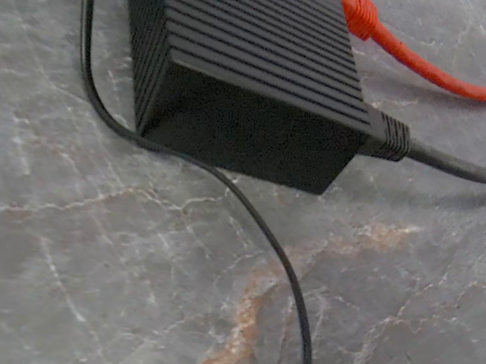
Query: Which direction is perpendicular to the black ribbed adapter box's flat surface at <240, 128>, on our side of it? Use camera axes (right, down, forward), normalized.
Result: x=0.14, y=0.77, z=-0.62
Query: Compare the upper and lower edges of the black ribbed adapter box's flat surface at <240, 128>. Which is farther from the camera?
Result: lower
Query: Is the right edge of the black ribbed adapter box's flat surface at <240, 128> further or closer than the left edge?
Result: further
